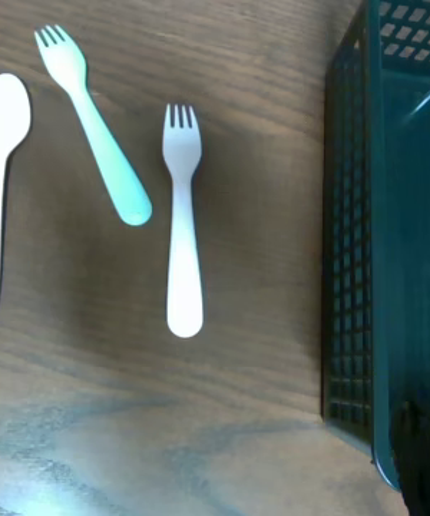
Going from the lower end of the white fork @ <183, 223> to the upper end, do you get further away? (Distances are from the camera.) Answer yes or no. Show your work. Ends: upper <181, 105>; lower <184, 337>
Axis, lower to upper (right, down, forward): (-0.03, -0.98, 0.21)
Result: yes
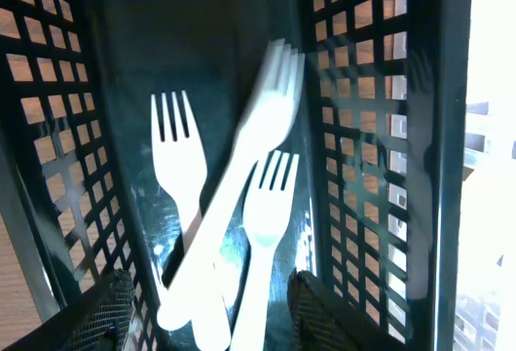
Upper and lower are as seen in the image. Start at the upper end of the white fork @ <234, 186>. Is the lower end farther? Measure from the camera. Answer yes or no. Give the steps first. Ends: lower <167, 324>; upper <300, 47>
Axis, upper to lower (right, down, forward): (-0.44, 0.88, 0.17)
Result: yes
